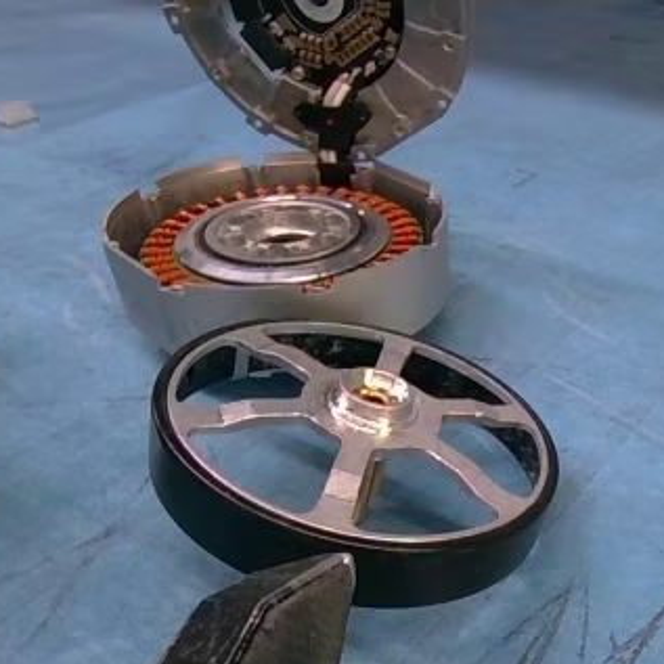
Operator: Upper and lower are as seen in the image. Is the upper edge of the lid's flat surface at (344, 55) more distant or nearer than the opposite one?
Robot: Nearer.
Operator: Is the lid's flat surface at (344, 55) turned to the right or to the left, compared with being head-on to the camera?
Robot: Left.
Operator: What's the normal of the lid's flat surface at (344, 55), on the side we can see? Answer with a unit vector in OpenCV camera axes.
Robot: x=-0.37, y=0.42, z=-0.83
